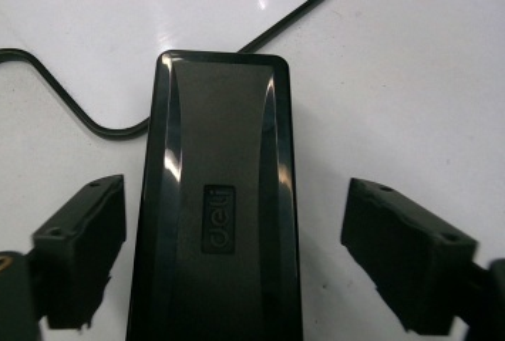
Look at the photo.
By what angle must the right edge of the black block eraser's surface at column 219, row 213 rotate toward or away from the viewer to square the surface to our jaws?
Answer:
Turn it 2° away from the viewer
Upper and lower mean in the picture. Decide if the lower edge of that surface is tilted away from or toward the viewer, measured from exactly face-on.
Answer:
Toward
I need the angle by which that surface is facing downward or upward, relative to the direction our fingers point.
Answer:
38° up
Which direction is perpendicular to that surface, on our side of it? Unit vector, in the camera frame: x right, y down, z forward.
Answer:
x=0.13, y=-0.34, z=-0.93
